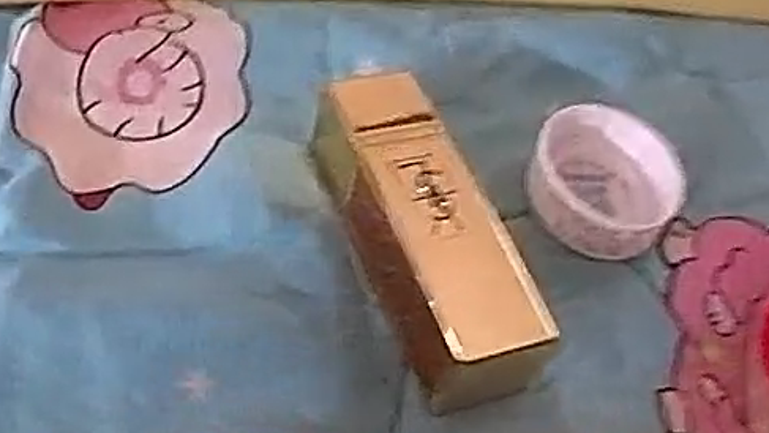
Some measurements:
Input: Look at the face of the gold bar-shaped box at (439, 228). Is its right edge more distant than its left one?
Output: Yes.
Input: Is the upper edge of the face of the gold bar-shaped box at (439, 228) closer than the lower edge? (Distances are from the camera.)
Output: No.
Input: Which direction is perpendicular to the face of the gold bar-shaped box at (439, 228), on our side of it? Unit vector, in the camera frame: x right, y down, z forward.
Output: x=0.19, y=-0.59, z=-0.79
